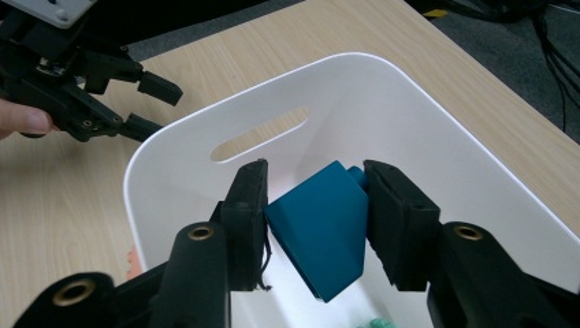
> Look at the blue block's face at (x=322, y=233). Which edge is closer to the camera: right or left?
left
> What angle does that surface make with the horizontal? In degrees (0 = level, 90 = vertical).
20°
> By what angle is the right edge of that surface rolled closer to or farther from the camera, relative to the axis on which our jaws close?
farther by 7°
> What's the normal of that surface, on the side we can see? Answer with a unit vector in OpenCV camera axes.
x=0.12, y=-0.15, z=-0.98
